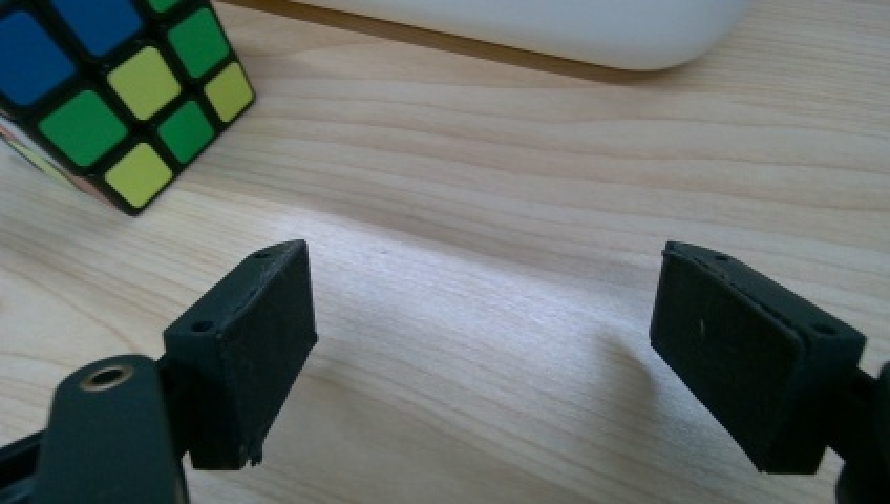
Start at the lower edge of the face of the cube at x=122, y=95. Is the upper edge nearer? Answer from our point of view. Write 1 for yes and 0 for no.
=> 1
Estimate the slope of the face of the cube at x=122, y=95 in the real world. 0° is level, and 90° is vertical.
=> 89 deg
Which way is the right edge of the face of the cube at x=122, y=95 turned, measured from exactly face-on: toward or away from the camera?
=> away
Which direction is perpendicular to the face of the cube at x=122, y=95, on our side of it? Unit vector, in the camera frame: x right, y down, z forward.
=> [0.87, 0.41, -0.28]
